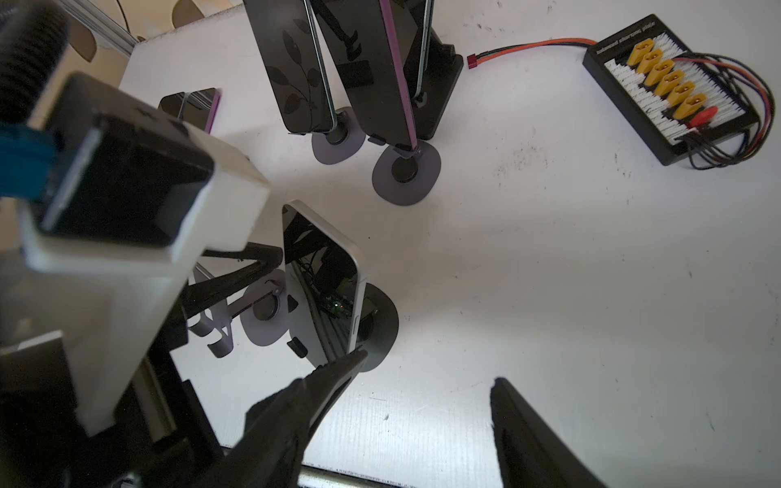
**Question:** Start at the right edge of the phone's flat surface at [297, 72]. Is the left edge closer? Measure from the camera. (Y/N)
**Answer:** N

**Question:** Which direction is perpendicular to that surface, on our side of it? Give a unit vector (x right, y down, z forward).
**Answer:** (-0.32, 0.60, -0.73)

